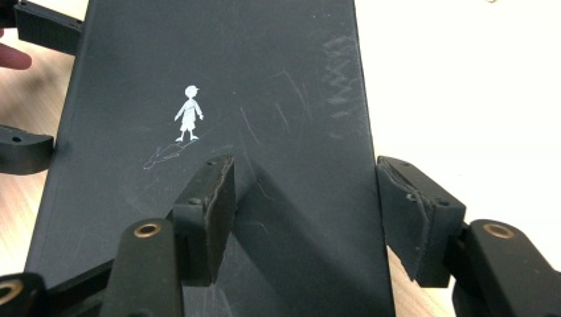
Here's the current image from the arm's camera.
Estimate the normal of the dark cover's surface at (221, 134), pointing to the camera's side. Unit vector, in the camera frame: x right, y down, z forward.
(-0.18, -0.29, -0.94)
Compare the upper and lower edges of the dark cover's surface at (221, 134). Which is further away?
Upper.
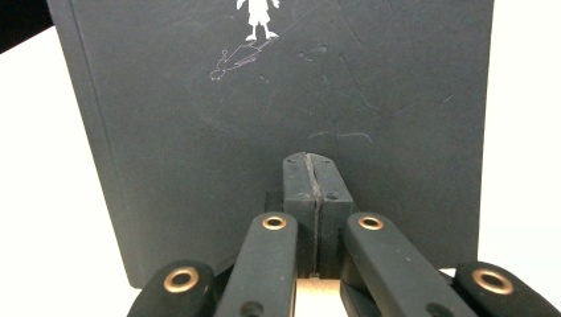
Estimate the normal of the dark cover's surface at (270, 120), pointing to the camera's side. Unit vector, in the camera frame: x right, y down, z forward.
(-0.05, 0.22, -0.97)
